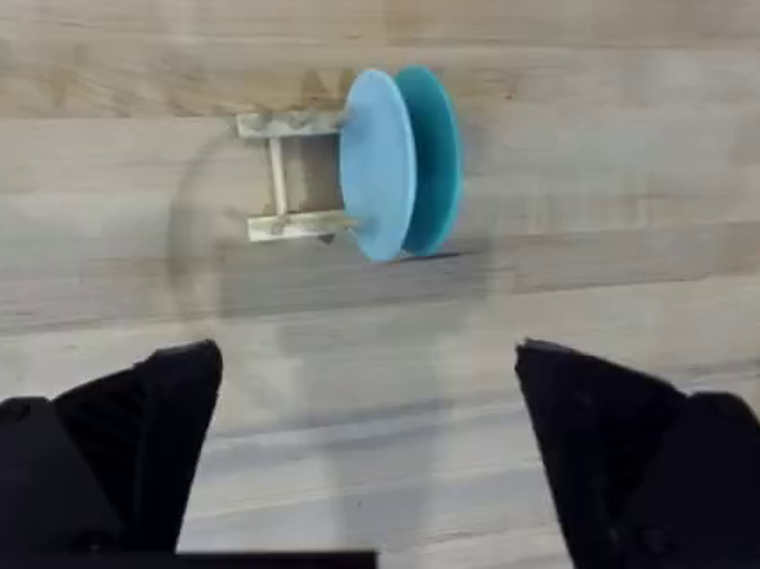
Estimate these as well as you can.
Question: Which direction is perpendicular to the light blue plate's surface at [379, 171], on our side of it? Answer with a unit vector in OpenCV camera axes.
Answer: x=-0.92, y=0.10, z=-0.37

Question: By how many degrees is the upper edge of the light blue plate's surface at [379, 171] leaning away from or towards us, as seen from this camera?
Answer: Towards by 5°

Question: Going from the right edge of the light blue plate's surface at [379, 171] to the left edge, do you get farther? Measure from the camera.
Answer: Yes

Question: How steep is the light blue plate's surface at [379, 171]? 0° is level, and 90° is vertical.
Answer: 82°

